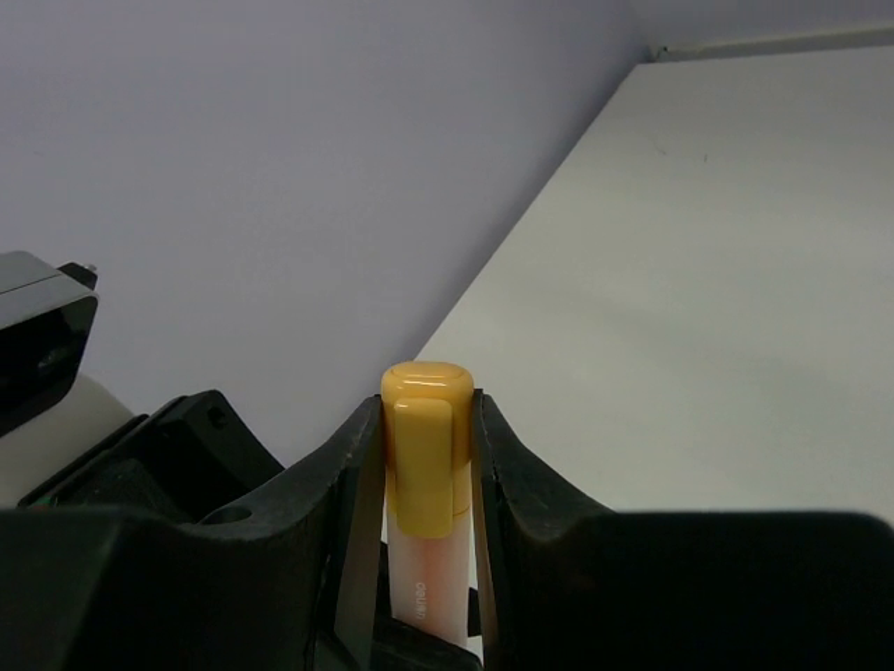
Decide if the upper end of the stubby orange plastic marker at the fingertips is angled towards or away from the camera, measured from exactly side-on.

Towards

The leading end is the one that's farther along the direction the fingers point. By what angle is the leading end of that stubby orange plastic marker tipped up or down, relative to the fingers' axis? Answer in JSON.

{"direction": "up", "degrees": 64}

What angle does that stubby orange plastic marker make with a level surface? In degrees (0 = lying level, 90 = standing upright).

46°

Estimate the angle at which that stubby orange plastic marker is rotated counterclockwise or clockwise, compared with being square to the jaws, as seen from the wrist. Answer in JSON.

{"direction": "clockwise", "degrees": 2}

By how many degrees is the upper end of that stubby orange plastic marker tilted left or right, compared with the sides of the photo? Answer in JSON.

{"direction": "none", "degrees": 0}

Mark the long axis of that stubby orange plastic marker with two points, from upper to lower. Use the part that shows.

(428, 362) and (430, 646)

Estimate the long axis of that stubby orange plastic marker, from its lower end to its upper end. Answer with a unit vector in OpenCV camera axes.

x=0.01, y=-0.91, z=-0.40

